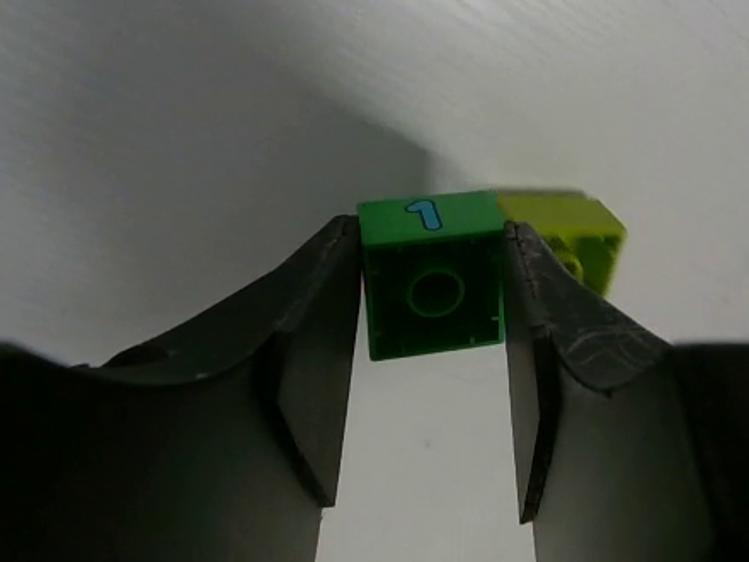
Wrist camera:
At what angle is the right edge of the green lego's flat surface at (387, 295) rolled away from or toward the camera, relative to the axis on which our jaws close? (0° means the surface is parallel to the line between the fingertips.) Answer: 13° away
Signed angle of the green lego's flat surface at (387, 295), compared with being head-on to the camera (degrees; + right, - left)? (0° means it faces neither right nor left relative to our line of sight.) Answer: 9
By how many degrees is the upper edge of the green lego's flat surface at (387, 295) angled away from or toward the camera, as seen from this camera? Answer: 35° toward
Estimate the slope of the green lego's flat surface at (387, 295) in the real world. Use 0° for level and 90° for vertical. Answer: 4°
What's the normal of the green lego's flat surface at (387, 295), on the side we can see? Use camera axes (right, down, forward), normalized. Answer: x=0.11, y=0.55, z=-0.83
